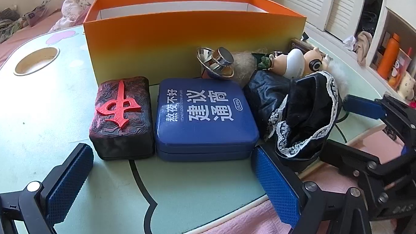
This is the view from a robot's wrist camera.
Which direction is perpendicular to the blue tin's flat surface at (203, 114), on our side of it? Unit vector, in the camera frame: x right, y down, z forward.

[0.14, -0.66, -0.74]

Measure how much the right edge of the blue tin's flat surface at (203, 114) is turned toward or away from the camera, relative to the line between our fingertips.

1° toward.

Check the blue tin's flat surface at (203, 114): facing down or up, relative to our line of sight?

Up.

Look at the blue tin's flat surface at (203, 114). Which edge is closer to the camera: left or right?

Left.

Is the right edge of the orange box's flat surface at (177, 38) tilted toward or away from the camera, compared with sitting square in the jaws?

Away.

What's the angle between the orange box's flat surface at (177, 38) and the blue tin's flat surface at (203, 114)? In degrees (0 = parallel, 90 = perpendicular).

89°.

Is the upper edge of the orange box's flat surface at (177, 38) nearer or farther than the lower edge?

Nearer.

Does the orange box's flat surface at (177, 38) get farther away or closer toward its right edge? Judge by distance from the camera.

Farther away.

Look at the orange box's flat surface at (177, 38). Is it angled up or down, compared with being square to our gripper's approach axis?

Down.

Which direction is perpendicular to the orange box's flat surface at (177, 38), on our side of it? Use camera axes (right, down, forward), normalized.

[0.38, 0.71, -0.60]

